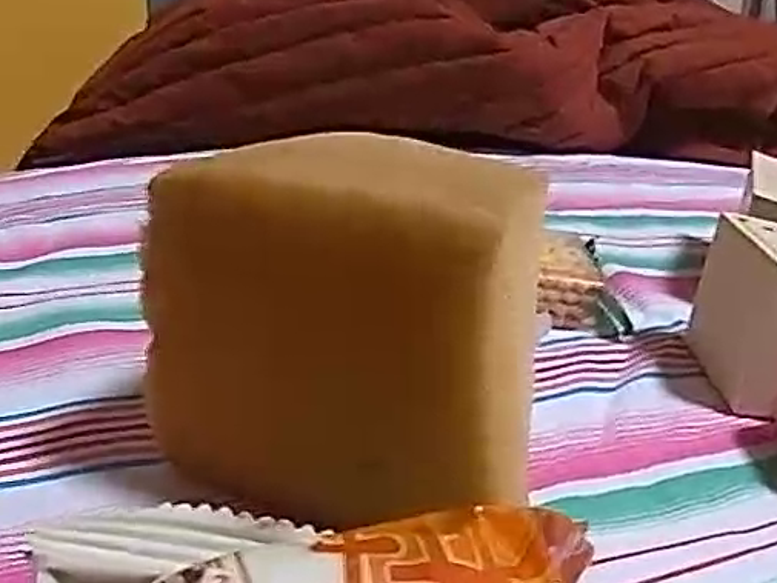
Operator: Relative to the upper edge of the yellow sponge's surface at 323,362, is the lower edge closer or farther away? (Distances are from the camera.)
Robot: farther away
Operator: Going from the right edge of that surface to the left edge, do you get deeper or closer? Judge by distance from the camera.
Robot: deeper
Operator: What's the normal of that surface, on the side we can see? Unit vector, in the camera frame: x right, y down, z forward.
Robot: [-0.38, 0.30, -0.87]
